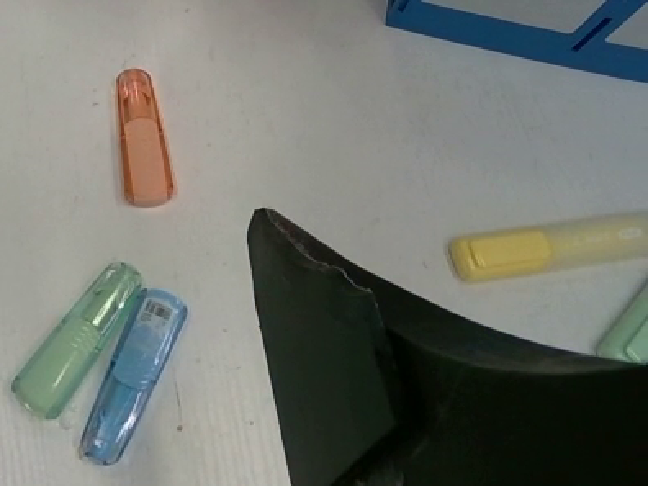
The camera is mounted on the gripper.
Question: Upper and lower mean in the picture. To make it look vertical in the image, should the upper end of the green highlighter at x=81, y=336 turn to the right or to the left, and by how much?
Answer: turn it 35 degrees to the left

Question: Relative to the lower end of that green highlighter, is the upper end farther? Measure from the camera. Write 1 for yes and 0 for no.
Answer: 1

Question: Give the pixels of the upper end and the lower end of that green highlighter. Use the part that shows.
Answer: x=131, y=266 and x=29, y=410

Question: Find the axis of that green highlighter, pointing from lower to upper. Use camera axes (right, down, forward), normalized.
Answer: (0.43, -0.78, 0.46)

